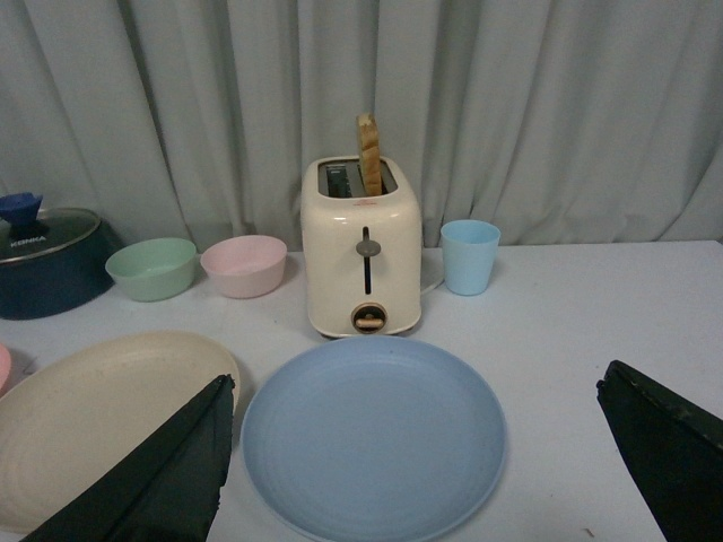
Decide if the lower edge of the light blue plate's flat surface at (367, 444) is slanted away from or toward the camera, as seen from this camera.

Toward.

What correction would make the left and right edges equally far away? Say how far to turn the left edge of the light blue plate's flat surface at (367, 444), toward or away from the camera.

Turn it 1 degree toward the camera.

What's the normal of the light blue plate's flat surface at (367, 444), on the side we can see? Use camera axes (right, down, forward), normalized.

[-0.03, -0.86, -0.51]

